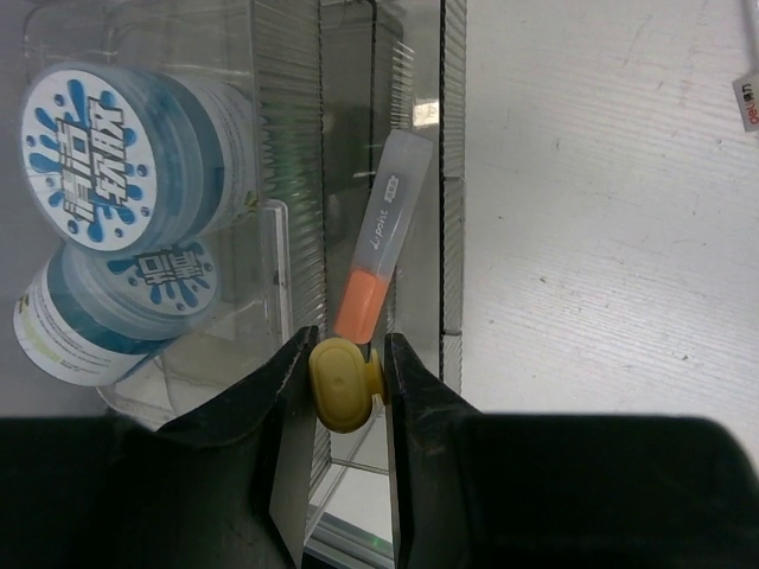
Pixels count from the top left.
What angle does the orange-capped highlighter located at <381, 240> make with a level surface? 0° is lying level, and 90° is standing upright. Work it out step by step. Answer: Ends: lower <350, 341>; upper <414, 134>
Axis, upper to lower (right, down, forward): (-0.28, 0.90, 0.34)
Up: (-0.32, 0.29, -0.90)
Result: 3°
